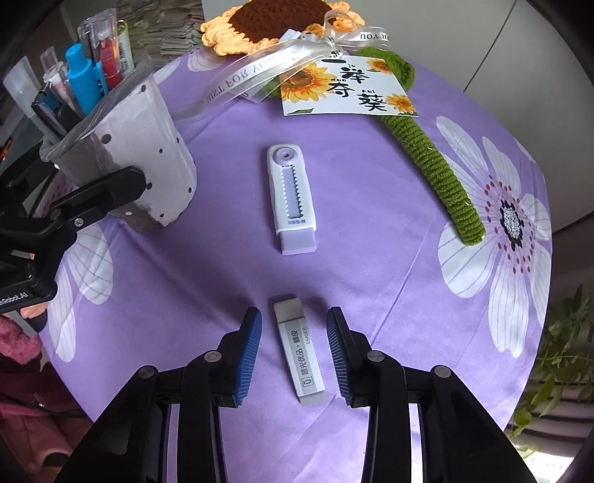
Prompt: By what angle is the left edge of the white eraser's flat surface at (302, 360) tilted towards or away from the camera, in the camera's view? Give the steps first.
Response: Normal (right, down, forward): (0.05, -0.32, -0.95)
Result: 4° towards the camera

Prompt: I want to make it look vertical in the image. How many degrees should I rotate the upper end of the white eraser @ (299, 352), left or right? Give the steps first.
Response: Ends: upper (285, 300); lower (314, 403)
Result: turn it 15° right

